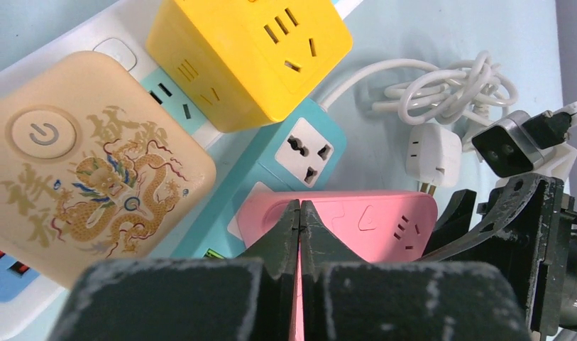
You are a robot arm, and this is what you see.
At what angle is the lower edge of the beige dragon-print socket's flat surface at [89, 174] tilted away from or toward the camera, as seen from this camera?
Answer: 2° away
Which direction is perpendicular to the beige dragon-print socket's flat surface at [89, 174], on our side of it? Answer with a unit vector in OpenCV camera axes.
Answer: [0.52, 0.03, -0.85]
